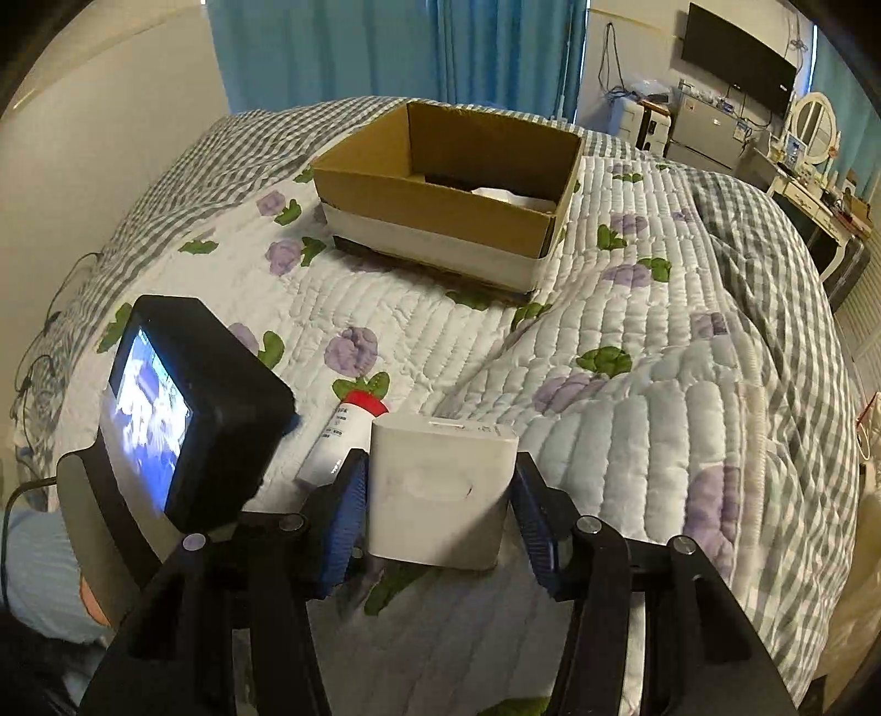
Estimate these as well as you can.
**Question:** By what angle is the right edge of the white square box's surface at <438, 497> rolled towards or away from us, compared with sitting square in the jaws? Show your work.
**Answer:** Normal (right, down, forward): x=-0.02, y=-0.04, z=-1.00
Line between the fingertips: x=1.00, y=0.00, z=0.00
Result: Towards by 1 degree

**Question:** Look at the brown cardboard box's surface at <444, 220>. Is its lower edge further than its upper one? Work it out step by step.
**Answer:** Normal (right, down, forward): x=-0.37, y=0.78, z=-0.50
Result: Yes

